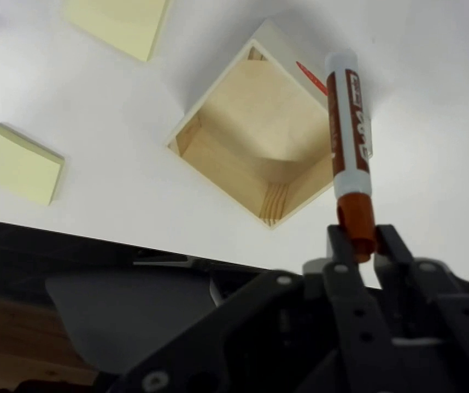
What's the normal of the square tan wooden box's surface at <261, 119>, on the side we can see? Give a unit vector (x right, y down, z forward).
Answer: x=-0.23, y=0.61, z=-0.76
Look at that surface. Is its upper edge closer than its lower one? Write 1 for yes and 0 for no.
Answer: 1
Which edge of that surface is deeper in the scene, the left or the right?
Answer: the left edge
